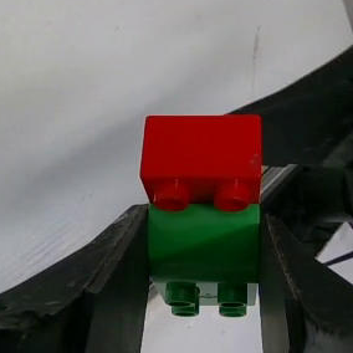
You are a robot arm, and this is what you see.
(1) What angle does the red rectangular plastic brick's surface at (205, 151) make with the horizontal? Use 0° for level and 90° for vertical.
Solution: 51 degrees
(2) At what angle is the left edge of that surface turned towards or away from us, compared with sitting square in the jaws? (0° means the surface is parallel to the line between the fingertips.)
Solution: Away from us by 1 degree
